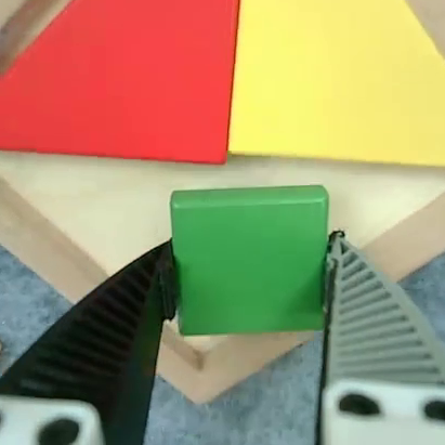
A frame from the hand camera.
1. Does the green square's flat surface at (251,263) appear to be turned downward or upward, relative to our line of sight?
down
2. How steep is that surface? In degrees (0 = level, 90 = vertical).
5 deg
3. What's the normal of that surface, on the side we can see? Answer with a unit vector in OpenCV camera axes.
(-0.03, 0.46, -0.89)
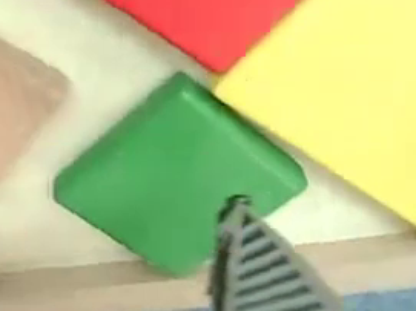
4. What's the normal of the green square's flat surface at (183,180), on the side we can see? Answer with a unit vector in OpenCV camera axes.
(0.12, 0.59, -0.80)
